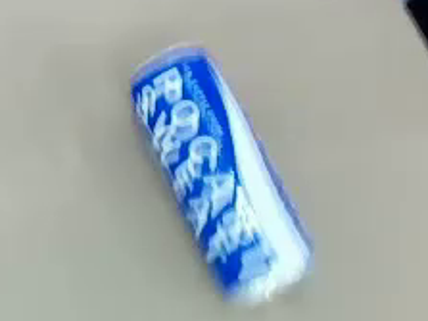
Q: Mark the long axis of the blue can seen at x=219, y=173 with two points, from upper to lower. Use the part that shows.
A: x=158, y=54 and x=276, y=295
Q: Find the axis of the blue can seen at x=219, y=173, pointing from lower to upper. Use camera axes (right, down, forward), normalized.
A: (-0.42, -0.87, 0.24)
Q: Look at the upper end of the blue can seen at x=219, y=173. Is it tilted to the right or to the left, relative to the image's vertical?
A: left
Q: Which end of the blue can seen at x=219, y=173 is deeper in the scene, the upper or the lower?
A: upper
